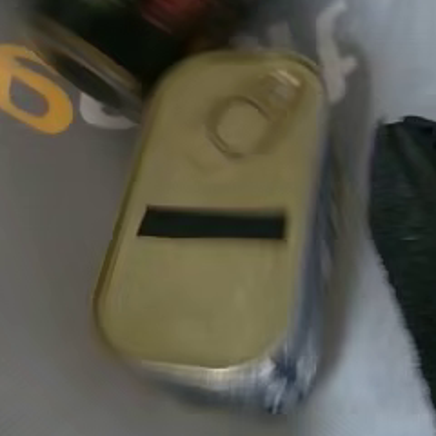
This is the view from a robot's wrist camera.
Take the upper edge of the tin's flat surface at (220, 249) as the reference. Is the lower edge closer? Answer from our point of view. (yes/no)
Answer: Yes.
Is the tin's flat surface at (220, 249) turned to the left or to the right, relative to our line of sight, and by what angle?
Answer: 10 deg to the left.
